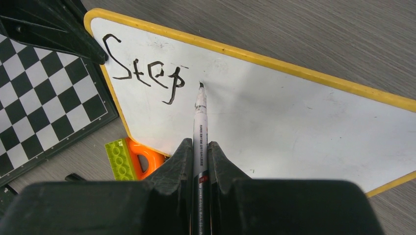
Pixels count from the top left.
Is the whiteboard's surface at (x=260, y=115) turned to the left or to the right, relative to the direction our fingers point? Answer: to the left
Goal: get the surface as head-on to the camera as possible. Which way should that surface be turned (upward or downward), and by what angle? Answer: turn it upward by 47°
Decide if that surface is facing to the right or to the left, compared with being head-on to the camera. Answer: to the left
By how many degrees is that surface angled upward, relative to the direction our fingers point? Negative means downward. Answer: -2
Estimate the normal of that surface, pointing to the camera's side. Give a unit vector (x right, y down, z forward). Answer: (-0.36, 0.72, -0.59)
